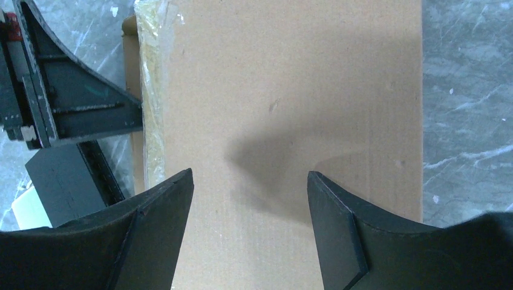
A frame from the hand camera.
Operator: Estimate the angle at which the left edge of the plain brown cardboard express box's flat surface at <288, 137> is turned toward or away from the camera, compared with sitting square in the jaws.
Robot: Away by 17°.
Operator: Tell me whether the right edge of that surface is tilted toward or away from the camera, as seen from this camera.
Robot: Toward.
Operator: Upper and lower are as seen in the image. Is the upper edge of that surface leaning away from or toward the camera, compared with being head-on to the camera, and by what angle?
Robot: Toward by 2°.
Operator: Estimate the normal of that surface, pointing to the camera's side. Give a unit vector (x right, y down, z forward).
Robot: x=-0.31, y=0.06, z=-0.95
